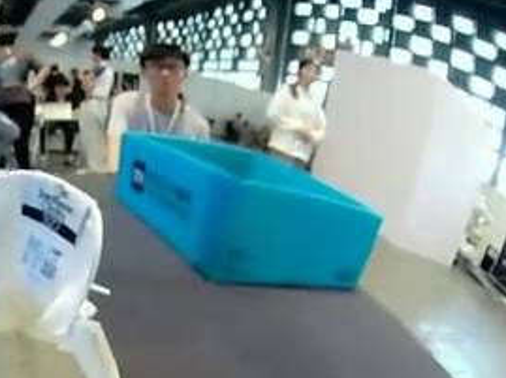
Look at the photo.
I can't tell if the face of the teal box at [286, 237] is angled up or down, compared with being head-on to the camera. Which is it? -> Down.
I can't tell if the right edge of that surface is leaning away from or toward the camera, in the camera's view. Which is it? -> Away.
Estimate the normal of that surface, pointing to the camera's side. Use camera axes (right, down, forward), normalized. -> [0.56, 0.31, -0.77]
